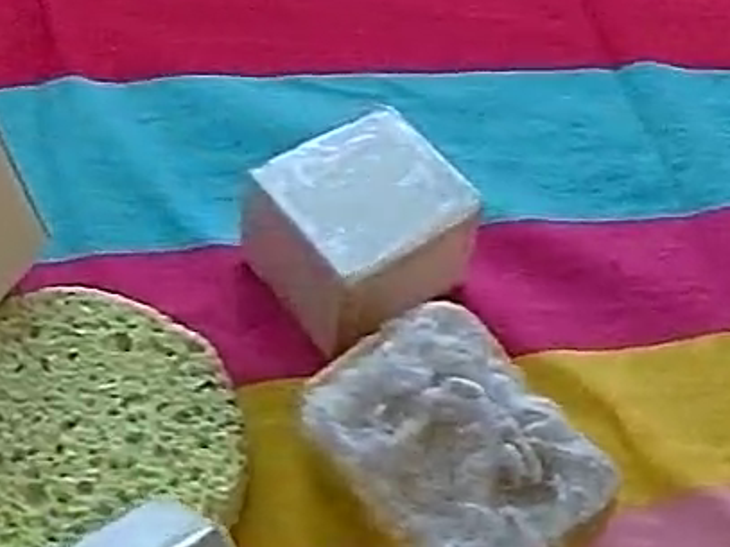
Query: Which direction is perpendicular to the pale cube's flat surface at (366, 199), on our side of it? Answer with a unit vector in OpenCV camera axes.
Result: x=0.12, y=-0.57, z=-0.81
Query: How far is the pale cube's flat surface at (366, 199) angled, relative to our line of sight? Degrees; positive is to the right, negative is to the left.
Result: 9
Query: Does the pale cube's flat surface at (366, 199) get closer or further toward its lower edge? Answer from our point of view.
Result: Closer.
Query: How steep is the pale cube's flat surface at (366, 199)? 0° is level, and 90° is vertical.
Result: 3°.
